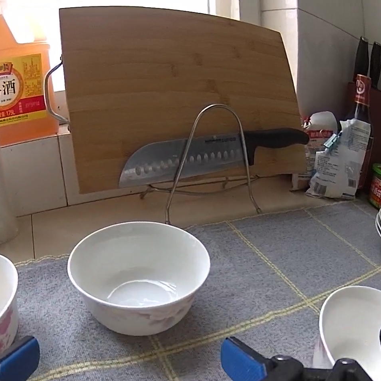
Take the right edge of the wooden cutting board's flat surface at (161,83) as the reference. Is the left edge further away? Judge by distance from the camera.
no
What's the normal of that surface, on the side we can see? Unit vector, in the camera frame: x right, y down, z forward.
[0.44, -0.01, -0.90]
